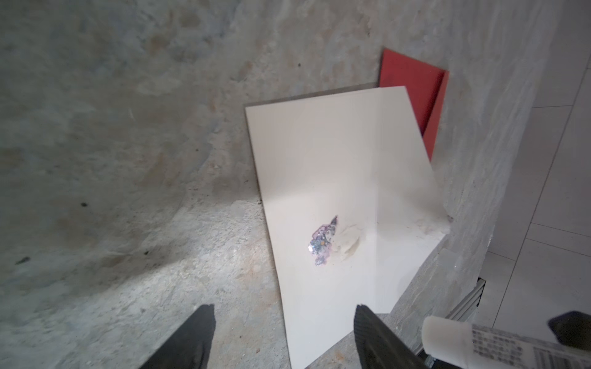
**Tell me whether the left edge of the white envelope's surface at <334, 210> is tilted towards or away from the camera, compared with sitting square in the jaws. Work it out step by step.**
Normal (right, down, forward): [0.55, 0.20, -0.81]
Line between the fingertips: [1.00, 0.00, 0.06]
Result: Towards.

